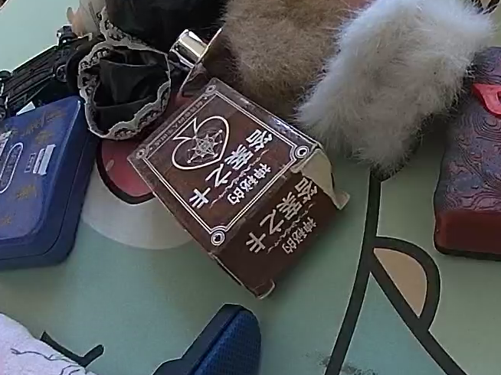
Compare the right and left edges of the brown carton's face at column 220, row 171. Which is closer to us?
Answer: the right edge
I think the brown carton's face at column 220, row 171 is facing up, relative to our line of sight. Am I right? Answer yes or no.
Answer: yes
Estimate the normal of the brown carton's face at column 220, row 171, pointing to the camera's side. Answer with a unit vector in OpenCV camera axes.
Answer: [-0.42, -0.54, -0.73]
